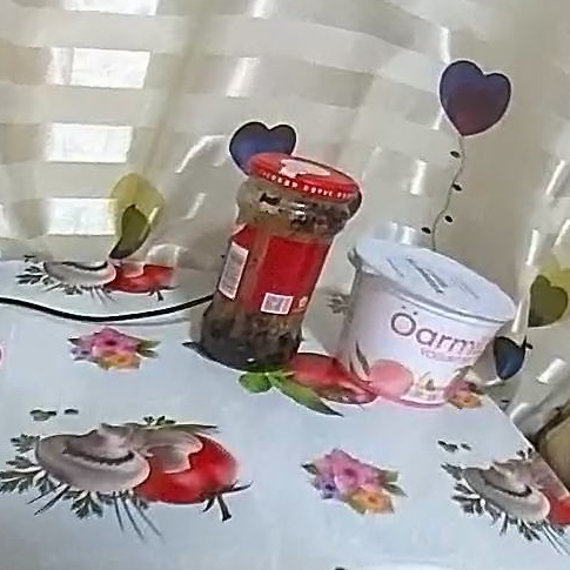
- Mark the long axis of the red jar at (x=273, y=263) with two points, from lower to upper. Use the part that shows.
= (x=242, y=369) and (x=306, y=158)
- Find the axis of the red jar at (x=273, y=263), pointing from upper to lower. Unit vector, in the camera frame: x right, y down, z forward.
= (-0.26, 0.90, 0.35)
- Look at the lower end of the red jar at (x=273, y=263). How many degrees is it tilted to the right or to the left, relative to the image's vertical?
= 17° left
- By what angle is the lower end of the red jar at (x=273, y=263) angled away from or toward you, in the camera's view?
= 19° away
